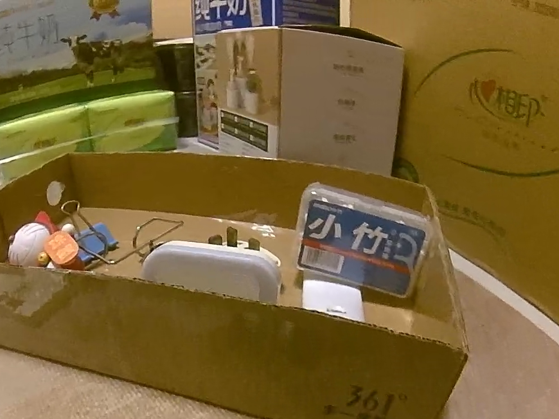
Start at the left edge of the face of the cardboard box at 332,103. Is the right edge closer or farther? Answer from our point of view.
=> farther
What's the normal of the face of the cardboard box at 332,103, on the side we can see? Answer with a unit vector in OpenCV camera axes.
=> x=0.47, y=0.34, z=-0.82
